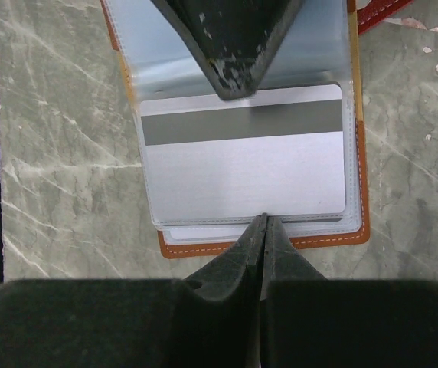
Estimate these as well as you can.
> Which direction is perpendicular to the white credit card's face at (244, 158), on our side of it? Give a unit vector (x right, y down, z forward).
(-0.28, 0.27, -0.92)
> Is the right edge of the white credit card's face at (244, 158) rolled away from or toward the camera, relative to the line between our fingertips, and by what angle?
6 degrees toward
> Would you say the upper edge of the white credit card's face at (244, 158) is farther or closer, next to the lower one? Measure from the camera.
closer
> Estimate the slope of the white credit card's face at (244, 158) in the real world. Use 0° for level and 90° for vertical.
1 degree
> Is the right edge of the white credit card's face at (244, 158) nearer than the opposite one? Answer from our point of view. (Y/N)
Y
